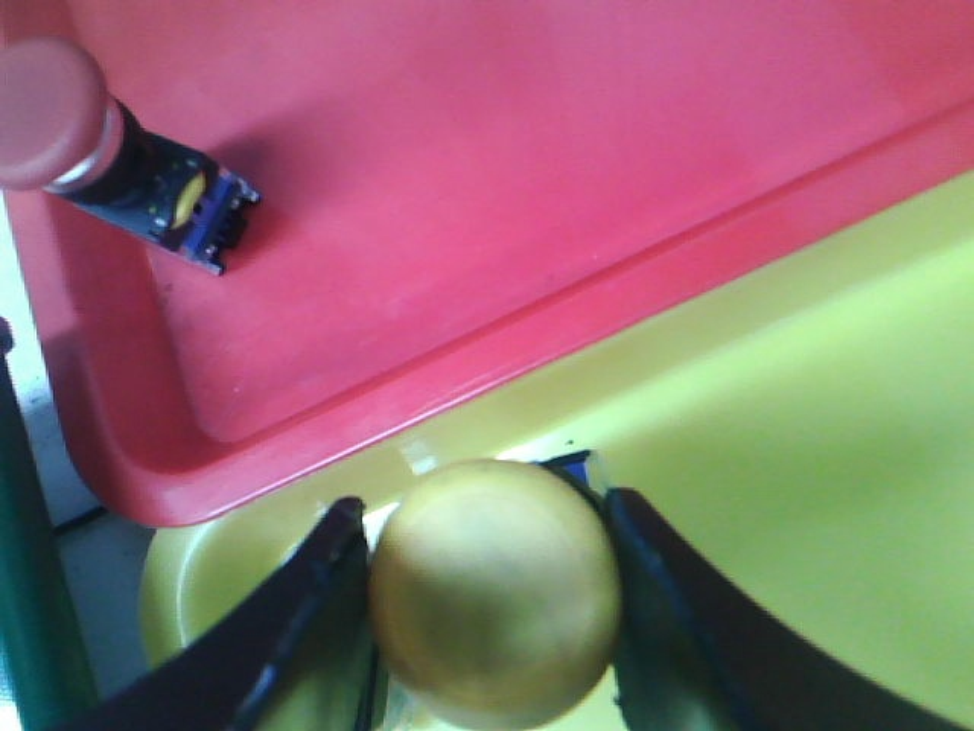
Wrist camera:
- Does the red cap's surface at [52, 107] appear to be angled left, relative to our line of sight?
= Yes
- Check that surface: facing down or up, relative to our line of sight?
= Up
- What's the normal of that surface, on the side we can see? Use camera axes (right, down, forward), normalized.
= [-0.14, -0.15, -0.98]
